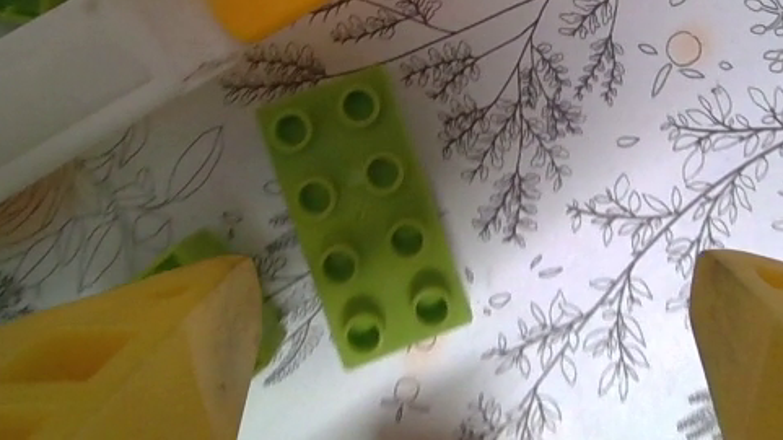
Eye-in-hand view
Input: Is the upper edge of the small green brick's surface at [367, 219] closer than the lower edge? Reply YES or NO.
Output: YES
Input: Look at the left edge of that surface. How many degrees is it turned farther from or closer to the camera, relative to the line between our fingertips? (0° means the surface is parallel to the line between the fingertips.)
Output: 5 degrees closer
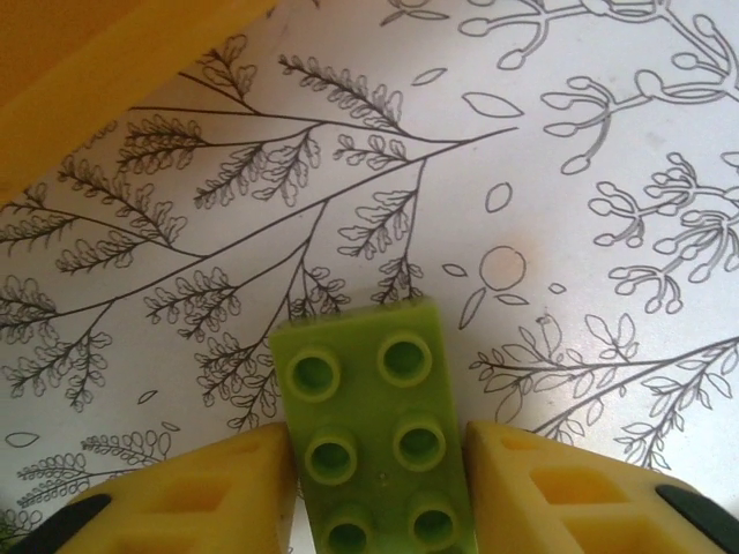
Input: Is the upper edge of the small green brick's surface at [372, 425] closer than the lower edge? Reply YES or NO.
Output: YES
